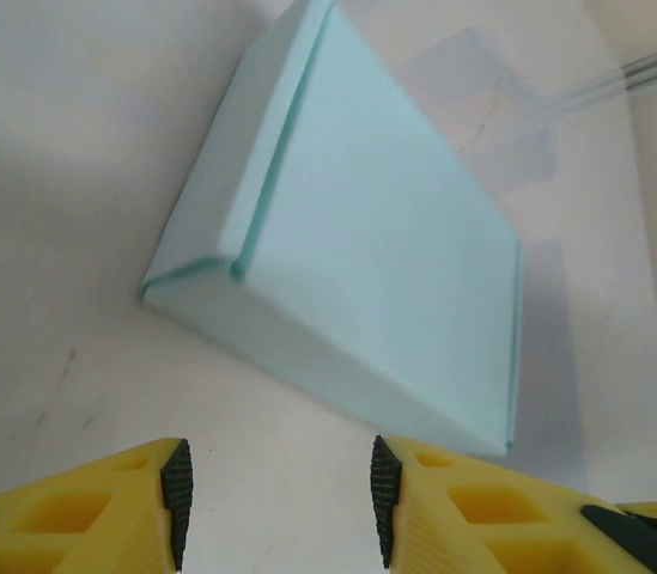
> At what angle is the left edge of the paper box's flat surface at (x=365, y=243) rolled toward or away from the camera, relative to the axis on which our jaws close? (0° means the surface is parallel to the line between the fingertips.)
Toward by 42 deg
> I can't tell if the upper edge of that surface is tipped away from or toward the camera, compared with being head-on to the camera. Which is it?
Away
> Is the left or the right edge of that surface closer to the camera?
Left
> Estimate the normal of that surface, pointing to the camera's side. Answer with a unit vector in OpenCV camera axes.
(0.74, -0.14, -0.66)
